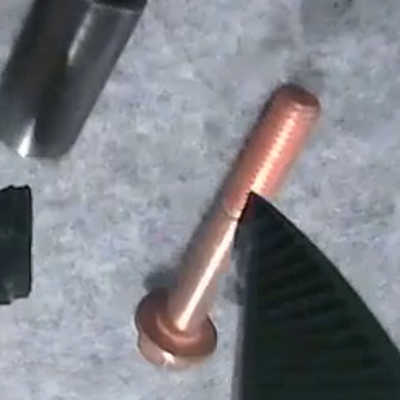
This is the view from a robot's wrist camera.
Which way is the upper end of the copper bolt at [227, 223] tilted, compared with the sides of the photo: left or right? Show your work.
Ends: upper [301, 87]; lower [152, 363]
Result: Right

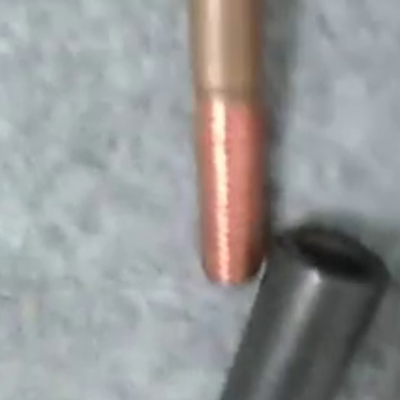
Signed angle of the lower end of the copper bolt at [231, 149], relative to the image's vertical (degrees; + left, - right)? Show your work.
Ends: lower [234, 282]; upper [228, 0]
Result: -1

